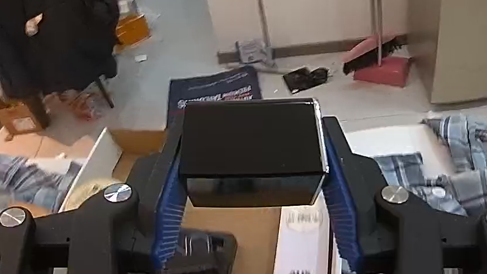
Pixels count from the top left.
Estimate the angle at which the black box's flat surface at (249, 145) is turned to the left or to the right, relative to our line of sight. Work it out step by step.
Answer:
Normal (right, down, forward): x=-0.04, y=-0.49, z=-0.87
Result: Left by 2°
